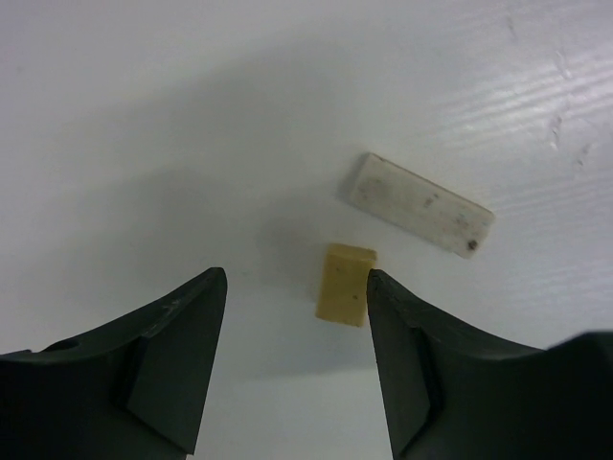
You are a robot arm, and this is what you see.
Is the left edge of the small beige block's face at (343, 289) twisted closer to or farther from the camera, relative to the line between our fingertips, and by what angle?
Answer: farther by 9°
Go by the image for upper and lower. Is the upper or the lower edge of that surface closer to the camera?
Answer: upper
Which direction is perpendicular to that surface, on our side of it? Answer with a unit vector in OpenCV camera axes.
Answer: (-0.17, 0.29, -0.94)
